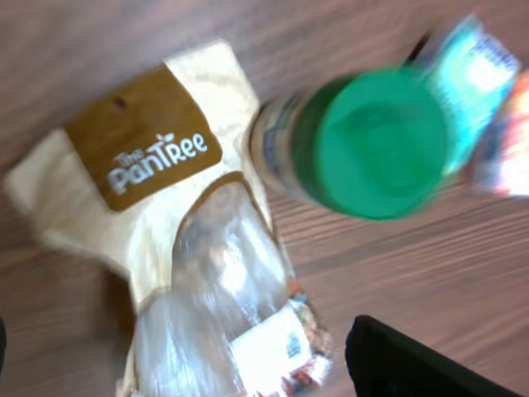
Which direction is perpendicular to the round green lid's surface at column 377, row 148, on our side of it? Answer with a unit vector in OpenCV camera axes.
x=0.36, y=0.15, z=-0.92

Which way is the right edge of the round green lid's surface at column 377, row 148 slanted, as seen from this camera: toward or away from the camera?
Away from the camera

